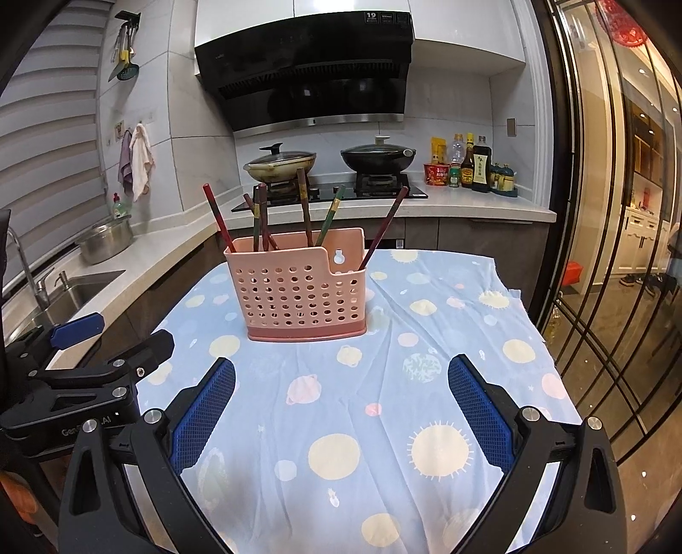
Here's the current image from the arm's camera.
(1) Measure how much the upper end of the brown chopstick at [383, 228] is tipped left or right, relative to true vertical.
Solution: 28° right
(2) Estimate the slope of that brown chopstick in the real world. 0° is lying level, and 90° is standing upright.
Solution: 61°
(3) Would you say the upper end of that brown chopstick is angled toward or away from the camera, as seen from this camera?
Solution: Toward the camera
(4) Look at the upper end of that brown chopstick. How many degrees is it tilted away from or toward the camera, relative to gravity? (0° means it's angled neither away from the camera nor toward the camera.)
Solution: 8° away from the camera
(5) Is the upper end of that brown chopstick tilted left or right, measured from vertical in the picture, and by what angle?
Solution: 29° right
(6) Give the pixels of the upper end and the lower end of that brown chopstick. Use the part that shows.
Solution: [406, 186] and [359, 271]
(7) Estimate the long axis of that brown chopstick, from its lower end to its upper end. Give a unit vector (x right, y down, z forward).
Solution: (0.43, -0.82, -0.38)
